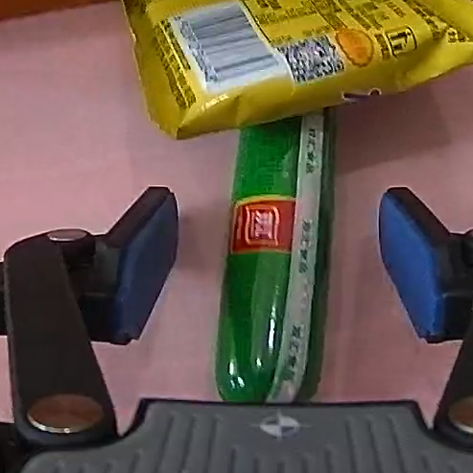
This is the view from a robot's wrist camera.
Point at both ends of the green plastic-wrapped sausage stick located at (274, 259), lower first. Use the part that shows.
(260, 406) and (288, 111)
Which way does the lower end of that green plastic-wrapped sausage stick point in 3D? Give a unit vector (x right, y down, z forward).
(-0.12, 0.90, -0.41)
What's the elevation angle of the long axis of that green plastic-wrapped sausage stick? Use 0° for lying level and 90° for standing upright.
2°
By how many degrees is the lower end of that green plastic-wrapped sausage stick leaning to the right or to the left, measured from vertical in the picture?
to the left by 5°
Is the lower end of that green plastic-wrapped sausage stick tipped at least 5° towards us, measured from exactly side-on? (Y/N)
Y
